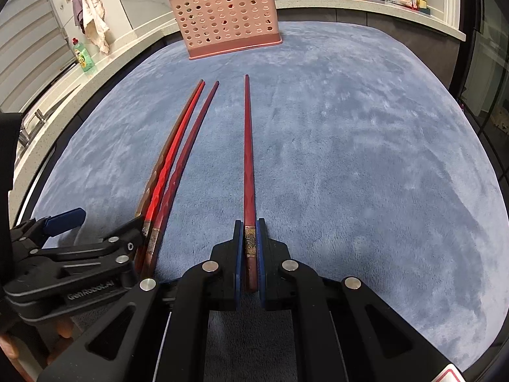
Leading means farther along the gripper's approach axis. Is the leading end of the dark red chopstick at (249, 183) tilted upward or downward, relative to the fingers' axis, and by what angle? 39° upward
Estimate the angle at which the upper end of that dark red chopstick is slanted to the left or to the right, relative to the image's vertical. 1° to the left
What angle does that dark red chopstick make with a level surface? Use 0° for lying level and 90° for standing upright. 1°
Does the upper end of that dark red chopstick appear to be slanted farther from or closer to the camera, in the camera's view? Farther from the camera
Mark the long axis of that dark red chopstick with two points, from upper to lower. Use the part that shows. (247, 74) and (251, 291)
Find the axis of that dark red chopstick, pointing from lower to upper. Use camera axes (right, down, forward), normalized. [-0.03, -0.85, 0.53]
